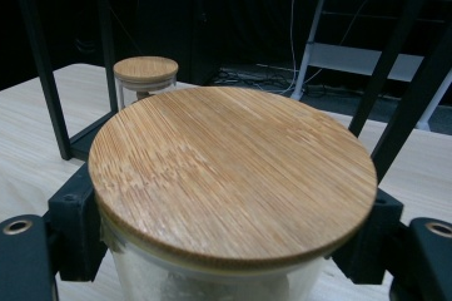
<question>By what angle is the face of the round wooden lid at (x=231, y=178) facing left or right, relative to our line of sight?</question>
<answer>9° right.</answer>
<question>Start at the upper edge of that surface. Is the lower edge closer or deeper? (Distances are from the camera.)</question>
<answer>Closer.</answer>
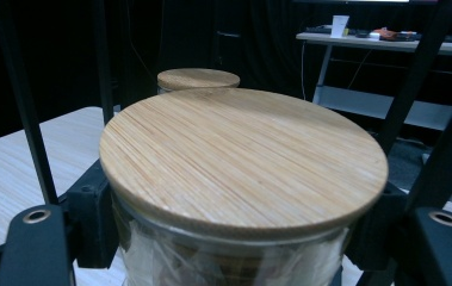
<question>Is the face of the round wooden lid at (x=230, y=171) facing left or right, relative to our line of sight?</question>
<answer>Right.</answer>
